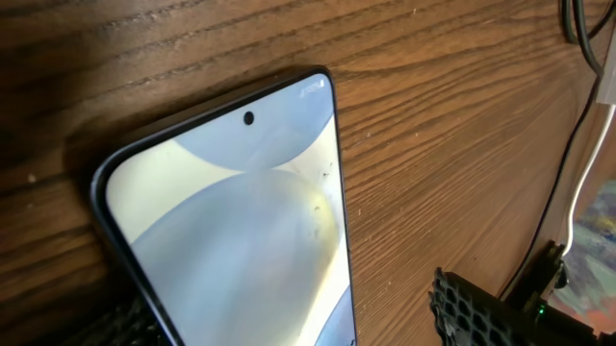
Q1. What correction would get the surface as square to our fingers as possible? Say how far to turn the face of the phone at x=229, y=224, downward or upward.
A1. turn it 7° downward

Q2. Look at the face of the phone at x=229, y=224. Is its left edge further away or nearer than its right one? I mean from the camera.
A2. nearer

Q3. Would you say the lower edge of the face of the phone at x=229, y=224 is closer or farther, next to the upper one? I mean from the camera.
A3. farther

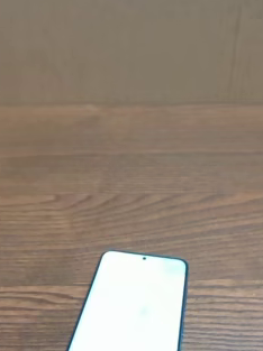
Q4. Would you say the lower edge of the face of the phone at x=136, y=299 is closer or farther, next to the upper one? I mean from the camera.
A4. closer

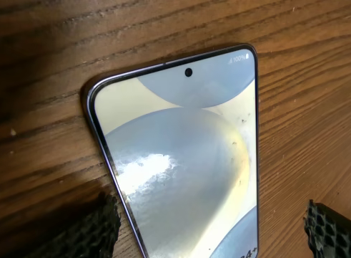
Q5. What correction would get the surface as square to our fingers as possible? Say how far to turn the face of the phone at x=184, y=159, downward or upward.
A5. turn it 2° downward

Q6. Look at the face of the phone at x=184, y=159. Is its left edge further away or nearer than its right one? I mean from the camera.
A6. nearer

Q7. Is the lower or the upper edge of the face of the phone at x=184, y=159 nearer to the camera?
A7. the upper edge

